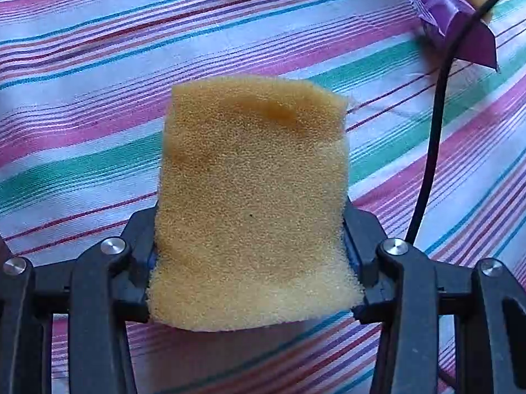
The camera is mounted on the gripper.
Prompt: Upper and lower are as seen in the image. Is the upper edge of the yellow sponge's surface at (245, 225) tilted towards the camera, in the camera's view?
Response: no

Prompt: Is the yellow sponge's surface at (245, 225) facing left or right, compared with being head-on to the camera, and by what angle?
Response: 0°

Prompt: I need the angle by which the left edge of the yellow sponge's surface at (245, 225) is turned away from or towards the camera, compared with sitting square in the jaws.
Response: 0°

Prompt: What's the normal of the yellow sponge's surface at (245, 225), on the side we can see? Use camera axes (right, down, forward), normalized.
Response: [0.04, -0.34, -0.94]

